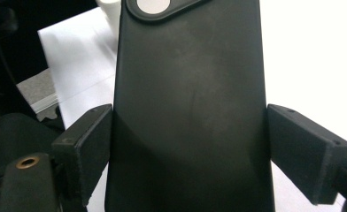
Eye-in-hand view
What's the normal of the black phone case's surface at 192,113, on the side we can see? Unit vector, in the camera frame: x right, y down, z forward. [0.00, -0.14, -0.99]
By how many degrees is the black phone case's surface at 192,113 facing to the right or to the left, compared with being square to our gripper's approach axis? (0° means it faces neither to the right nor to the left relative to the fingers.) Left by 2 degrees
